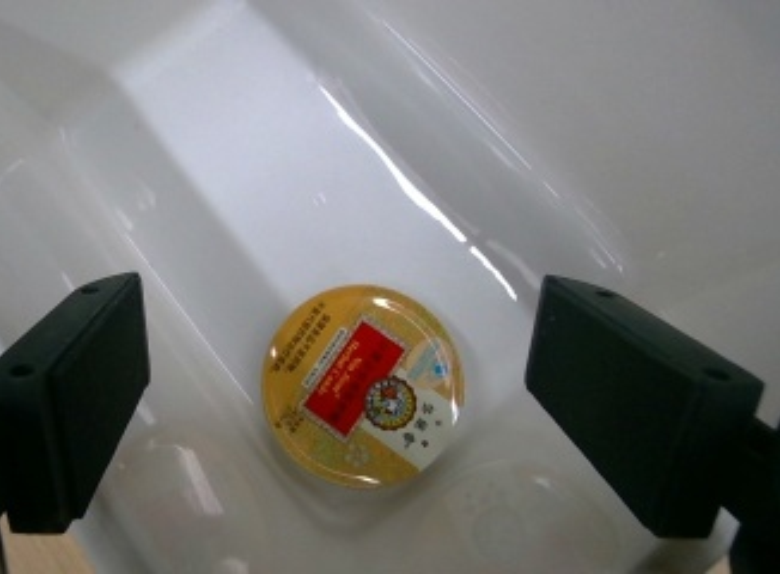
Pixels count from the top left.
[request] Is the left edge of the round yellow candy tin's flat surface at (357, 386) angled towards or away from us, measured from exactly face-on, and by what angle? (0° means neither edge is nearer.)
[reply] 2° towards us
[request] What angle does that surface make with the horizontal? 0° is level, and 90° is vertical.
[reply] 2°
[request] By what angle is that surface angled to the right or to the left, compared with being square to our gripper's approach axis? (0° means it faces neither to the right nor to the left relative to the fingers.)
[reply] 6° to the left
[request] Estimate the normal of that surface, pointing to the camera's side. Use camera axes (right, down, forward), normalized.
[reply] (0.10, -0.15, -0.98)
